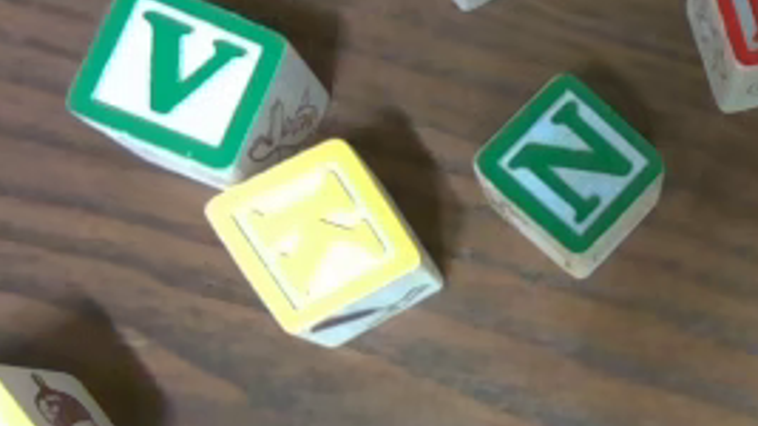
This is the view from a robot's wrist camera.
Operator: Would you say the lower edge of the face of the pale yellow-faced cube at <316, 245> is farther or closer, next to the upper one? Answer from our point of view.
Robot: Closer.
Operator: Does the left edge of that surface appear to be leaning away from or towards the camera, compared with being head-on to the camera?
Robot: Away.
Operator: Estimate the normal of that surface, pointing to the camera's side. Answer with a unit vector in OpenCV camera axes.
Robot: [-0.19, -0.20, -0.96]
